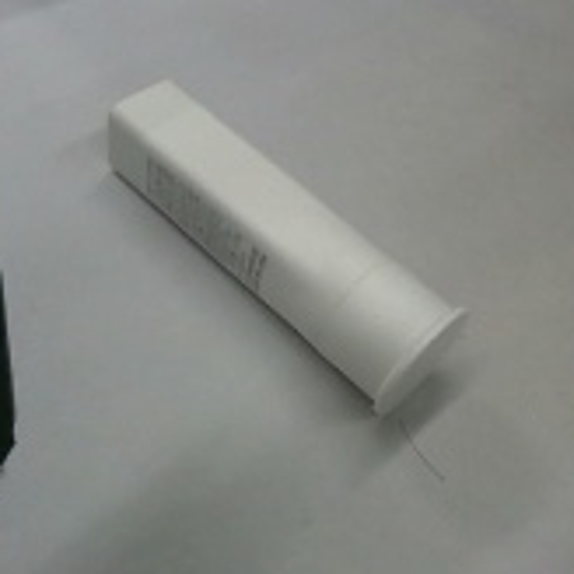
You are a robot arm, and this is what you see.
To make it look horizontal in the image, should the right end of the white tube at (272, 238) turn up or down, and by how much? Turn it up by 39 deg
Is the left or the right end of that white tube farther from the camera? The left end
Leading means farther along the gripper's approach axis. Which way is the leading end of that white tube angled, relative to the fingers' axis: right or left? Left
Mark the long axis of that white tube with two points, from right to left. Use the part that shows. (432, 369) and (113, 107)
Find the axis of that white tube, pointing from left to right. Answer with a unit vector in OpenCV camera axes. (0.72, 0.61, -0.32)
